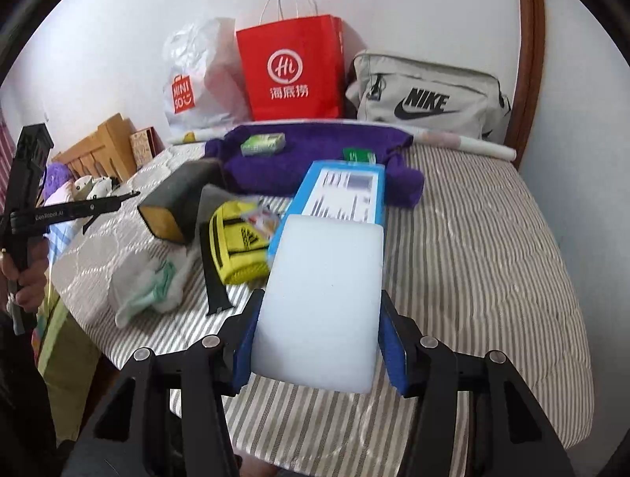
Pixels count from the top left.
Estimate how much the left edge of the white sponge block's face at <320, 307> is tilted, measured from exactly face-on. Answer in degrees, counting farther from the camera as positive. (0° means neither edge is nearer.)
2
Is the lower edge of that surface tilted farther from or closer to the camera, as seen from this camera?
closer to the camera
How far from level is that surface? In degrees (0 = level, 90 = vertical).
13°
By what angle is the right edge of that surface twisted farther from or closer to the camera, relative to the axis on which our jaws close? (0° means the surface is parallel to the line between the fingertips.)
2° closer to the camera
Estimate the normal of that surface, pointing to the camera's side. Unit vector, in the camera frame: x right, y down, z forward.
[-0.06, -0.52, -0.85]
